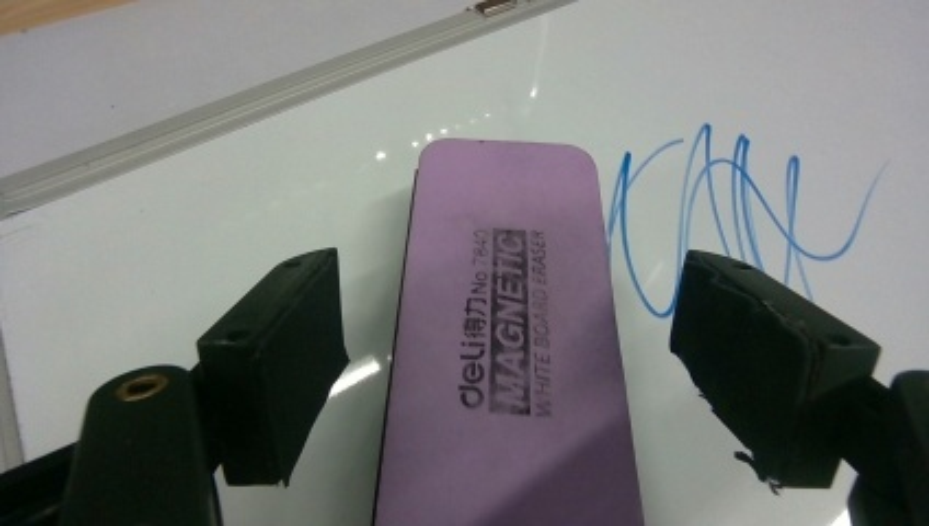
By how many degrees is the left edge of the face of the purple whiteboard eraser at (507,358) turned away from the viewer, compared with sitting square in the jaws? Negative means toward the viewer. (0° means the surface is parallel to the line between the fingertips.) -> -2
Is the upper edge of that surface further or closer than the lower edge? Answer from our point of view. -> further
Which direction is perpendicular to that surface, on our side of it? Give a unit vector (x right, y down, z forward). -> (0.03, -0.55, -0.84)
